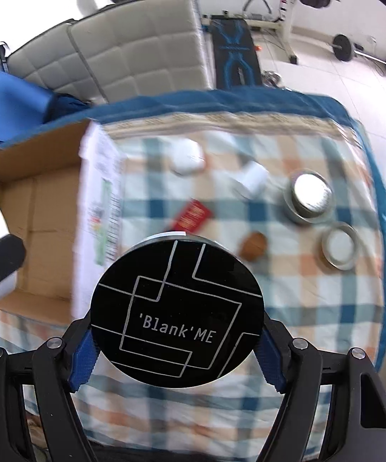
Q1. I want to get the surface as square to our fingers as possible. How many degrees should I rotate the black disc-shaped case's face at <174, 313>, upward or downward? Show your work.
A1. Normal (right, down, forward): x=0.07, y=0.12, z=-0.99
Fingers: x=-0.08, y=-0.21, z=0.98
Result: Turn it 5° down.

